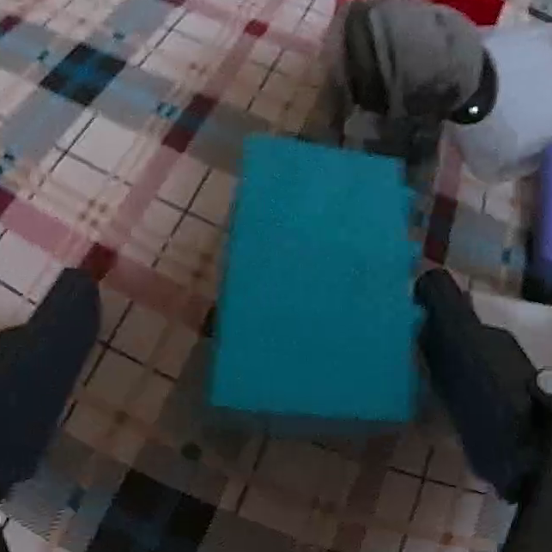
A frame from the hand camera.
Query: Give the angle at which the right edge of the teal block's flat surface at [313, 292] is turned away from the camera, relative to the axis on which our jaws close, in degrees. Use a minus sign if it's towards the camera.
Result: 4
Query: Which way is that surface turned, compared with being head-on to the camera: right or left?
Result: right
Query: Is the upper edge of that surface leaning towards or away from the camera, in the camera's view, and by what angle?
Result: away by 22°
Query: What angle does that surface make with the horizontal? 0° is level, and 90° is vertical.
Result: 4°
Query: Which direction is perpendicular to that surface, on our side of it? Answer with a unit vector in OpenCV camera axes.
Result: (0.12, -0.39, -0.91)
